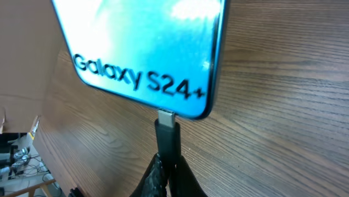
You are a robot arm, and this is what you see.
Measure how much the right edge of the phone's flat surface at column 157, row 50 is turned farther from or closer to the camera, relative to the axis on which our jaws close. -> Closer by 26 degrees.
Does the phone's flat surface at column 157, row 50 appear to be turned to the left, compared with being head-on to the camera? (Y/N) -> Y
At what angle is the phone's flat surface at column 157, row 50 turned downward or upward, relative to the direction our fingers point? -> Down by 3 degrees.
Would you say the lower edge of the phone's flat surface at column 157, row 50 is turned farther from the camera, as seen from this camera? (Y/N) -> Y
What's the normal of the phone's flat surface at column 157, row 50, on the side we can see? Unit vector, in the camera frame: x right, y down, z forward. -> [-0.45, 0.41, -0.79]
